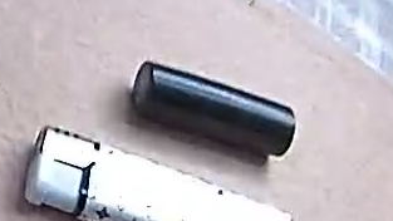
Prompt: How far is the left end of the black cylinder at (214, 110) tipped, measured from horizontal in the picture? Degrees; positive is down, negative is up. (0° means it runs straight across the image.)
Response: -17

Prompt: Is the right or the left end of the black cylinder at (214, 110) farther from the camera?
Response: right

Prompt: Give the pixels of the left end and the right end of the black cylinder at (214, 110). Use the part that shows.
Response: (132, 86) and (293, 136)

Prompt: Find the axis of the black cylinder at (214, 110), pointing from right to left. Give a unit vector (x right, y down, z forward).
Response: (-0.89, -0.23, -0.38)

